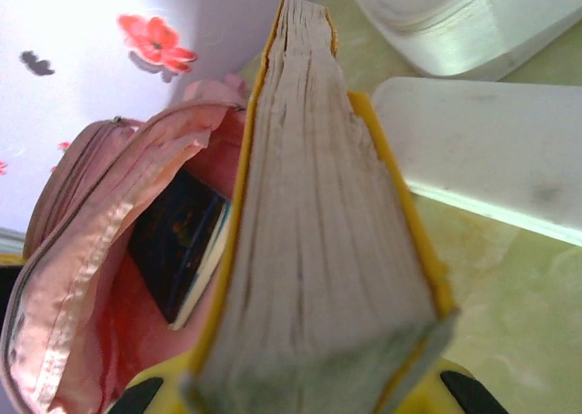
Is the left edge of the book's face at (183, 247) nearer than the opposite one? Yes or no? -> No.
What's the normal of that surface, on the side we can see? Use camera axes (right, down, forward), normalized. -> [-0.64, -0.26, -0.73]
